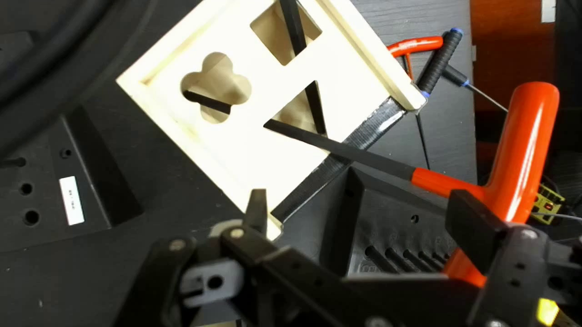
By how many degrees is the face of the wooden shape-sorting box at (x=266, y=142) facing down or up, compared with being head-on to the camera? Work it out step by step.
Normal (right, down, forward): [0.11, 0.13, -0.99]
Result: 4° down
